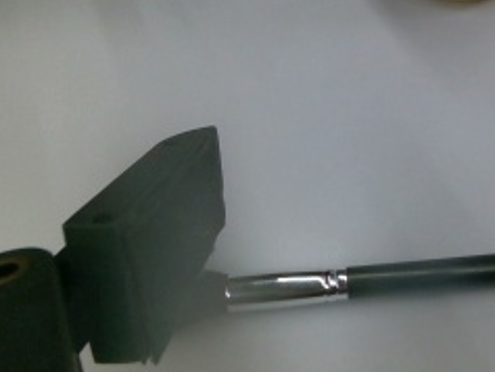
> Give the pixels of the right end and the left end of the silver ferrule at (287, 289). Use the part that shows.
(346, 284) and (226, 295)
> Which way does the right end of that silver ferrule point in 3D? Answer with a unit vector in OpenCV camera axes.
[0.95, -0.08, -0.30]
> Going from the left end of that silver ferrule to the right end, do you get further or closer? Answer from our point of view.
Closer.
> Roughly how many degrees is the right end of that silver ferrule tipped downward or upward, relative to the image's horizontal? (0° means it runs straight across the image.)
5° upward.
